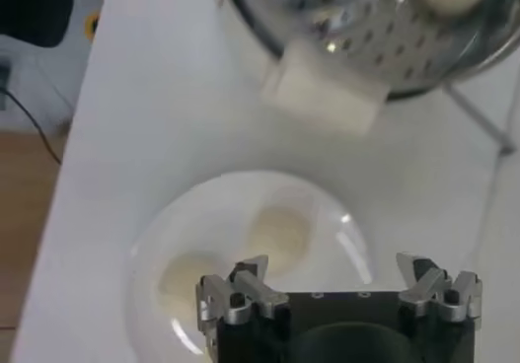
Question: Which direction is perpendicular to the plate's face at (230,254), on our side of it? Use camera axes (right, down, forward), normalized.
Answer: [0.07, 0.07, -1.00]

